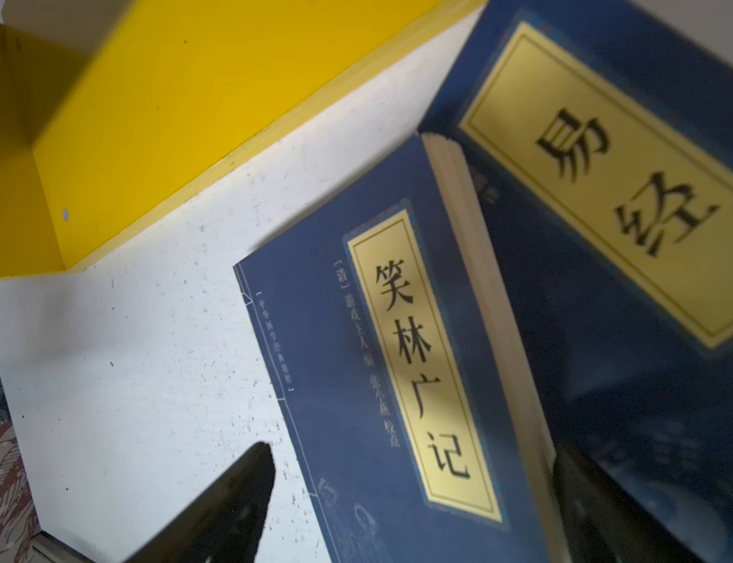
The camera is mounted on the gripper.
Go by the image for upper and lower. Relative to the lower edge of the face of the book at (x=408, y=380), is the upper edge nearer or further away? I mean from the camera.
nearer

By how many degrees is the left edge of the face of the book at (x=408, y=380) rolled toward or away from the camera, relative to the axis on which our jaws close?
36° away

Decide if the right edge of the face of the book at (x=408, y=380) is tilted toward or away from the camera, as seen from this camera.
toward

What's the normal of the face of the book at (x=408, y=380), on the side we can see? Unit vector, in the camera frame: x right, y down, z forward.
[-0.69, 0.19, -0.70]

